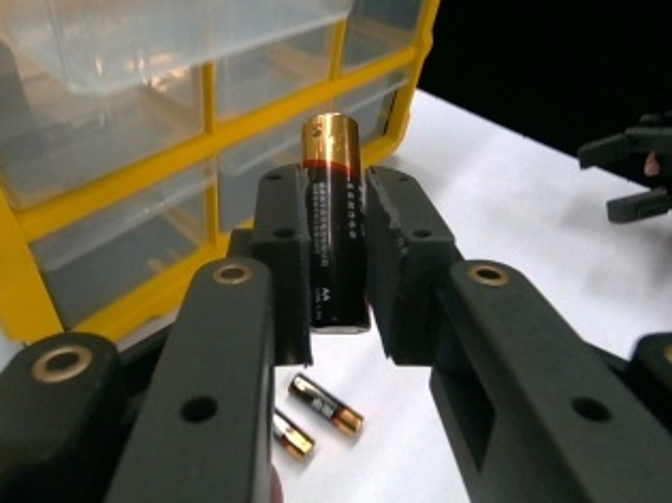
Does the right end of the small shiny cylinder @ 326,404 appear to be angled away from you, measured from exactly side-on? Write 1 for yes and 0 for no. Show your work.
Ends: right 360,428; left 292,379
Axis, left to right (right, down, forward): x=0.83, y=0.48, z=-0.29
Result: 0

